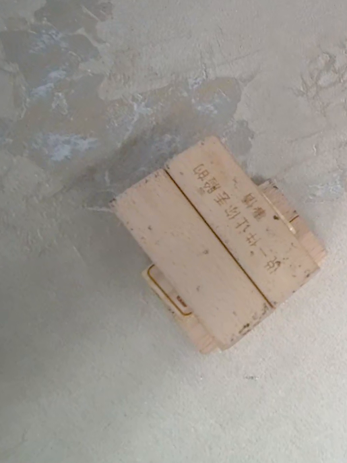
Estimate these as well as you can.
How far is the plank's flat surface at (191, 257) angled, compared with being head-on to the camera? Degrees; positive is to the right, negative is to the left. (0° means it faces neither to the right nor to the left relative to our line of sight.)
-16
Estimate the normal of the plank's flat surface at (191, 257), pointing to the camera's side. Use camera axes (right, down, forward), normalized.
(-0.30, -0.16, -0.94)
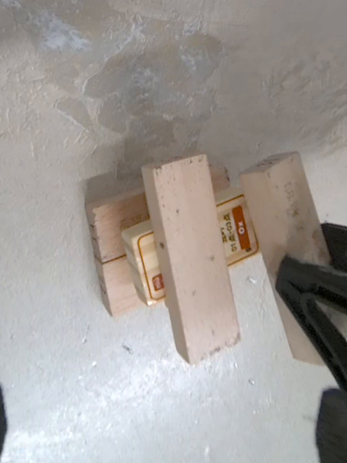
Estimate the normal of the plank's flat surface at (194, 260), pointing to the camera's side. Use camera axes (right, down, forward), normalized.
(0.40, 0.18, -0.90)
